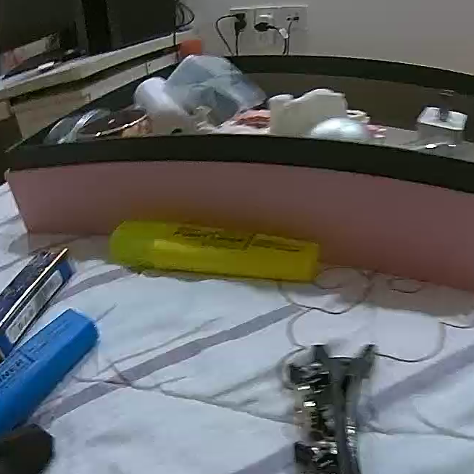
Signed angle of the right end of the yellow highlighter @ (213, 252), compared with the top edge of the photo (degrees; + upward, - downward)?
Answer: -8
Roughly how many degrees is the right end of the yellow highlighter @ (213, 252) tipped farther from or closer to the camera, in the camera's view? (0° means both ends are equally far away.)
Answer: 23° closer to the camera.
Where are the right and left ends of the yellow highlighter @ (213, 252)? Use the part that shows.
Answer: (317, 268) and (109, 240)
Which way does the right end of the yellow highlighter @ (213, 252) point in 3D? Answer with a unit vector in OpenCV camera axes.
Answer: x=0.93, y=0.14, z=-0.33
